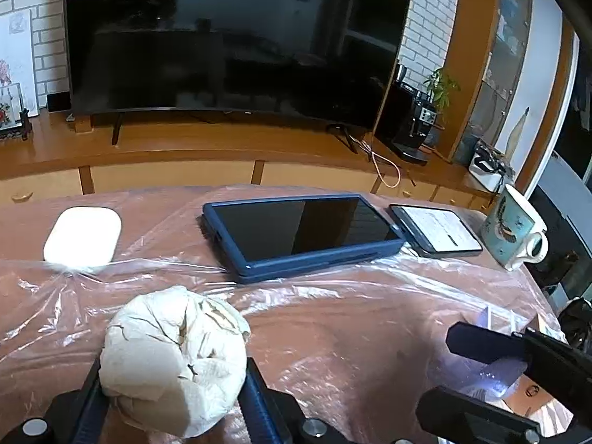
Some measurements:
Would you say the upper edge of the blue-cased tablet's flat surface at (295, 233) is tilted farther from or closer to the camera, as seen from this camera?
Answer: farther
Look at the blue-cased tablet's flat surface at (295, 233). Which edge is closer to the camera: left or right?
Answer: left
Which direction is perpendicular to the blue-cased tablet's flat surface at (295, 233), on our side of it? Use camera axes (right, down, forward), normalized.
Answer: (0.30, -0.78, -0.55)
